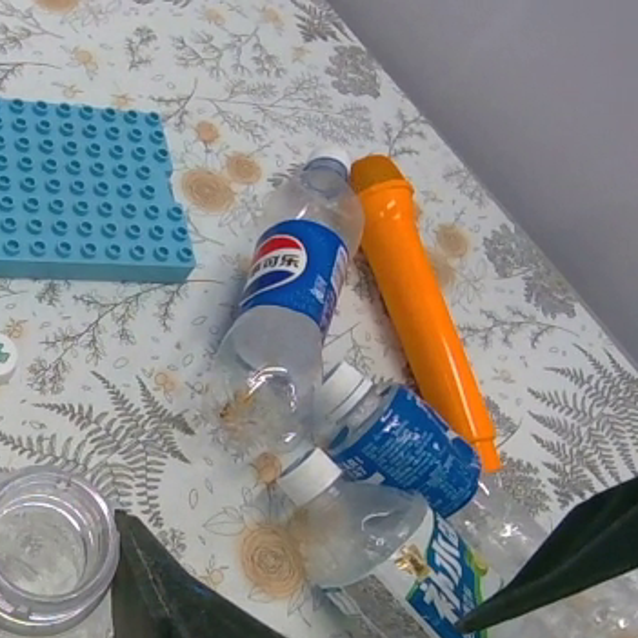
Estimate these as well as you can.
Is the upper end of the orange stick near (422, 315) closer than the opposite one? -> no
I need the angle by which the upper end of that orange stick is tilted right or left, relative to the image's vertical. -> left by 21 deg
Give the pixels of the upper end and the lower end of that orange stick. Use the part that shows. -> (362, 158) and (482, 474)
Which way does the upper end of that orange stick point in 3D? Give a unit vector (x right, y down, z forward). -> x=-0.31, y=-0.90, z=0.30
